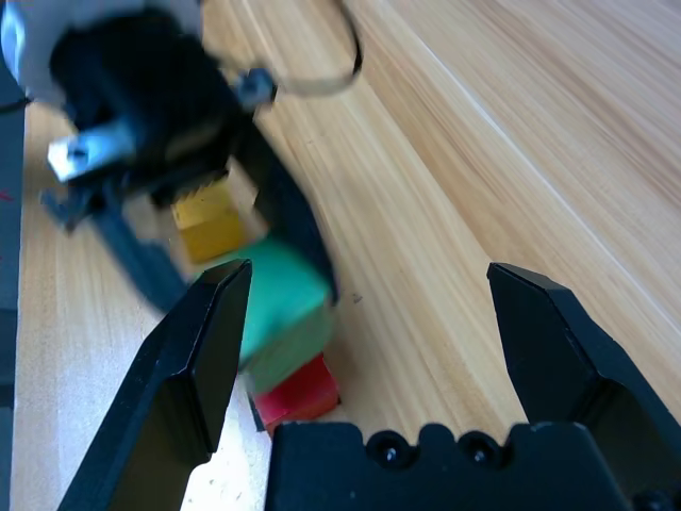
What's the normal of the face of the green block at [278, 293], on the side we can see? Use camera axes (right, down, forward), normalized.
(0.08, -0.60, -0.79)
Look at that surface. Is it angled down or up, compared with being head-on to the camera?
up
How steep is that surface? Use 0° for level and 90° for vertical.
5°
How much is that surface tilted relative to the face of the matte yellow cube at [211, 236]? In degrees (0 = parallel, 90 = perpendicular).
86°
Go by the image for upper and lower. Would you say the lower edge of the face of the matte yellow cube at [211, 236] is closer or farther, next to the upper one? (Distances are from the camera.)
farther
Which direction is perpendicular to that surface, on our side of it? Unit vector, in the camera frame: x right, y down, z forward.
(0.45, 0.69, -0.57)
